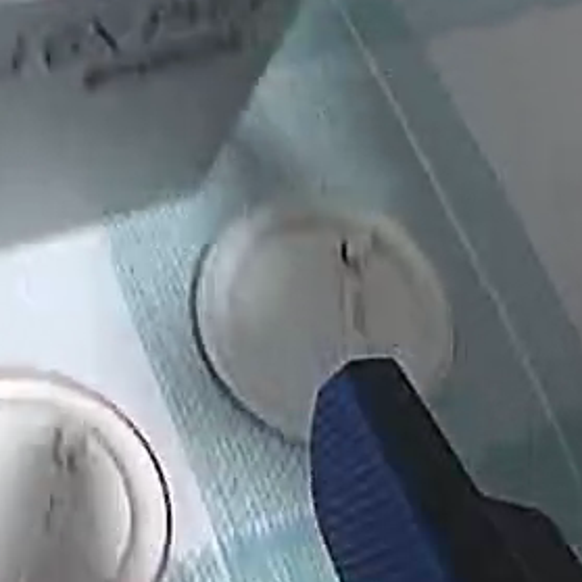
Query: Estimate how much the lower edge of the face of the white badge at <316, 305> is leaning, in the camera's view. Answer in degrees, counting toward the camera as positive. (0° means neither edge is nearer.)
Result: 28
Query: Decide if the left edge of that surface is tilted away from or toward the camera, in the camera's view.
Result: toward the camera
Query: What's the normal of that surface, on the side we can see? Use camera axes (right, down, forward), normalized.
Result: [0.32, -0.45, -0.83]
